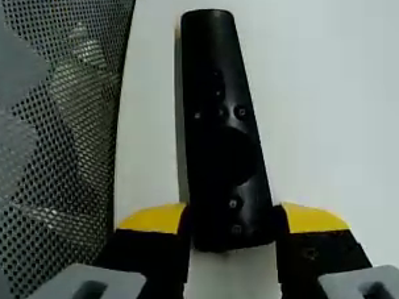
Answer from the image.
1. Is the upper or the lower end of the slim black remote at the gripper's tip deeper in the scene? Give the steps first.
Ends: lower (236, 249); upper (207, 9)
Axis, upper to lower (right, down, forward): x=0.07, y=0.91, z=-0.40
Result: the upper end
